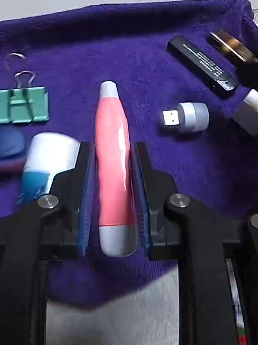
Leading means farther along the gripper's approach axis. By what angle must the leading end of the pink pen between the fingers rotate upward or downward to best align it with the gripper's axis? Turn it down by 42 degrees.
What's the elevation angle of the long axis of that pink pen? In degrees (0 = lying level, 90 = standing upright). 6 degrees.
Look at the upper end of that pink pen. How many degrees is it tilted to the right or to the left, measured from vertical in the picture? Left by 3 degrees.
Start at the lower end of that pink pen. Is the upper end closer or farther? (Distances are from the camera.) Farther.
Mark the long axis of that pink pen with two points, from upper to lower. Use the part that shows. [108, 81] and [119, 256]
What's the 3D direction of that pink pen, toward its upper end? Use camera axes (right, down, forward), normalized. [-0.08, -0.97, 0.23]
